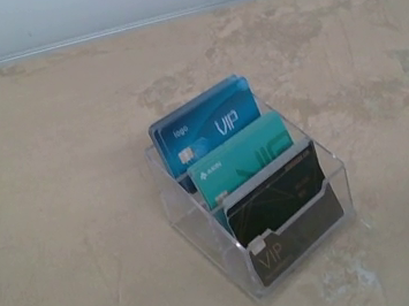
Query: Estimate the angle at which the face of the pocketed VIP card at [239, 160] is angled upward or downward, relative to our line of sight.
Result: 9 deg up.
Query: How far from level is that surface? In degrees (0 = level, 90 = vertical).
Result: 46 deg.
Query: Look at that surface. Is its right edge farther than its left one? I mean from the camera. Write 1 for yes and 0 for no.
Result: 1
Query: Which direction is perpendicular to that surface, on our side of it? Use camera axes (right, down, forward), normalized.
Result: x=0.45, y=-0.15, z=-0.88
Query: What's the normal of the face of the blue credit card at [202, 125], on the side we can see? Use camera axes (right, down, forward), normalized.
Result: x=0.53, y=0.03, z=-0.85
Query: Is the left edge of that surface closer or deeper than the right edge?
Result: Closer.
